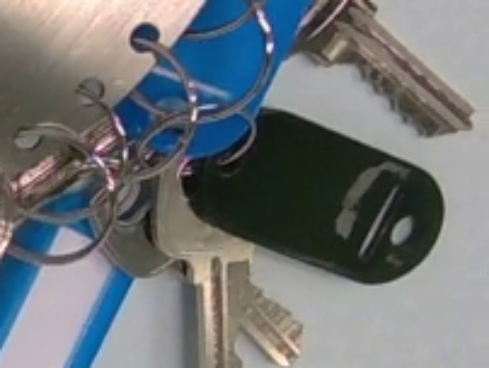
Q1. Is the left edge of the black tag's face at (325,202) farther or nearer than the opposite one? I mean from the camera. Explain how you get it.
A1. Normal (right, down, forward): (0.48, 0.29, -0.83)
Result: nearer

